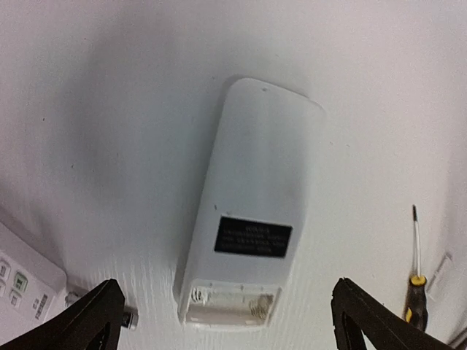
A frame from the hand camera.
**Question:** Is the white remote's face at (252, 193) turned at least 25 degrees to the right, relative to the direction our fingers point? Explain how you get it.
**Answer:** Normal (right, down, forward): (0.26, 0.07, -0.96)
Fingers: (-0.02, -0.44, 0.90)
Result: nope

